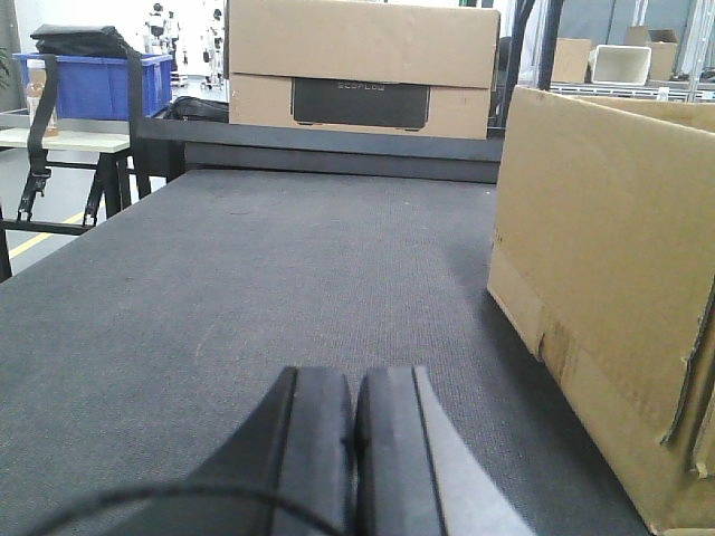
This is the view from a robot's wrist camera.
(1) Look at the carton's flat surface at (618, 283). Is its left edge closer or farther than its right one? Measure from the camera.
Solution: farther
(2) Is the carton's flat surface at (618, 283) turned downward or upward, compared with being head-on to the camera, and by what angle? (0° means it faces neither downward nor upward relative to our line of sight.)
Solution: 3° down
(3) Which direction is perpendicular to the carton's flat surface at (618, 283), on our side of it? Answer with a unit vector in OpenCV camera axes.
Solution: [-1.00, 0.01, -0.06]
